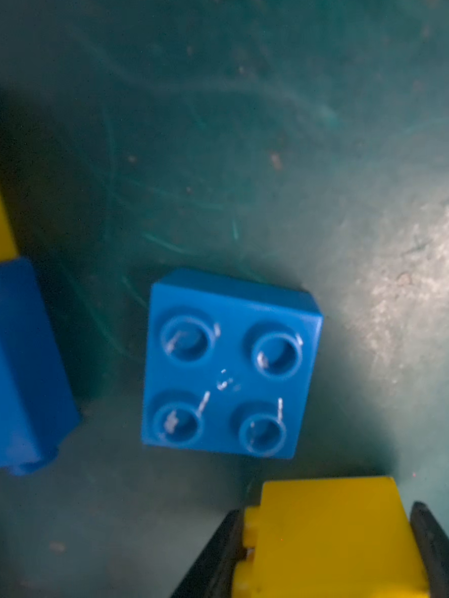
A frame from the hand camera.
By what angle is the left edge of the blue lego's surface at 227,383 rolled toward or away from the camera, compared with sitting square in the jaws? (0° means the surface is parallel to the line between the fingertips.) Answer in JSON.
{"direction": "toward", "degrees": 7}
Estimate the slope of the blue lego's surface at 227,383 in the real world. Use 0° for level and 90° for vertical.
4 degrees.
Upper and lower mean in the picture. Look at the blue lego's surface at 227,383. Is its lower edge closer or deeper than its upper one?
Deeper.
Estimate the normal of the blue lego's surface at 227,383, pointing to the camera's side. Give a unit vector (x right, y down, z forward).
x=-0.15, y=0.20, z=-0.97
